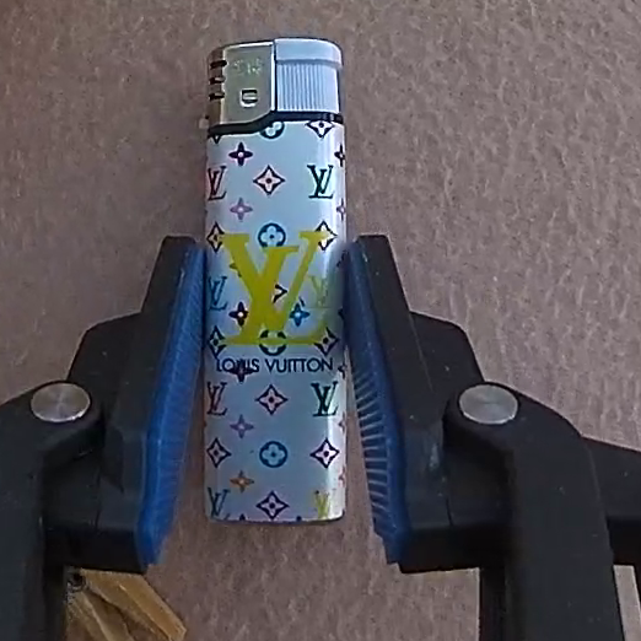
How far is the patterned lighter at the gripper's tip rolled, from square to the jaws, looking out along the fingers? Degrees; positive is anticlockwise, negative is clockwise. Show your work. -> Ends: upper (270, 38); lower (279, 522)
Axis, lower to upper (right, down, forward): [-0.02, -1.00, -0.05]
Fingers: [-0.06, -0.56, 0.83]
Result: 1
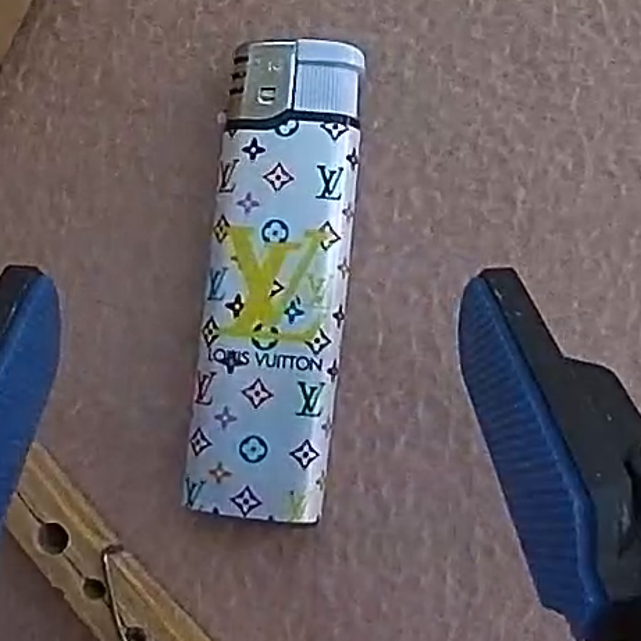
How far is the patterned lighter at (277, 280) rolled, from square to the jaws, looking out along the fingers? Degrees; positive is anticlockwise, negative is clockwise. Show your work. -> Ends: upper (298, 37); lower (254, 521)
Axis, lower to upper (right, down, forward): [0.08, -1.00, 0.04]
Fingers: [-0.07, -0.53, 0.85]
Result: -6
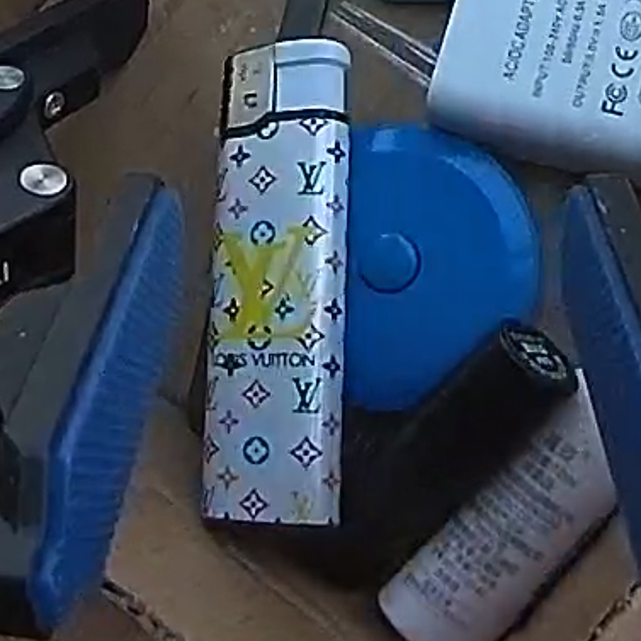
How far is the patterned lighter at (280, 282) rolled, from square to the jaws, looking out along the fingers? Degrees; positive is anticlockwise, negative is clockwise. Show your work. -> Ends: upper (292, 39); lower (270, 524)
Axis, lower to upper (right, down, forward): [0.04, -1.00, 0.08]
Fingers: [0.04, -0.59, 0.81]
Result: -2
